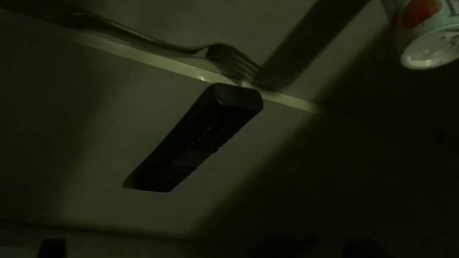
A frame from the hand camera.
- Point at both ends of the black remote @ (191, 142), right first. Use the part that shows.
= (252, 85) and (134, 197)
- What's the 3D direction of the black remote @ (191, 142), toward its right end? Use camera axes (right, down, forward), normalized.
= [0.55, -0.50, -0.67]
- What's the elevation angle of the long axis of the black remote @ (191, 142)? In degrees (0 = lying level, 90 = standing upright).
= 2°
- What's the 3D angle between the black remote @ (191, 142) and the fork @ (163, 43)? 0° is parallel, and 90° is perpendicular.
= 88°
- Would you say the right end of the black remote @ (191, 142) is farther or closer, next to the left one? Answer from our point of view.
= closer
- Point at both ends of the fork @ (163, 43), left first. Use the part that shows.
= (67, 17) and (261, 70)
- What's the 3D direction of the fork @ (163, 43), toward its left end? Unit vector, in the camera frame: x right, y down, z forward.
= [-0.80, -0.18, -0.58]
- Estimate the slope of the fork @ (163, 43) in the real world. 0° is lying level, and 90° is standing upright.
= 1°
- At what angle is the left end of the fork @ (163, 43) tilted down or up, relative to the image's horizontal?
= up by 15°
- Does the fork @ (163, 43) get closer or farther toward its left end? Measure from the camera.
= closer
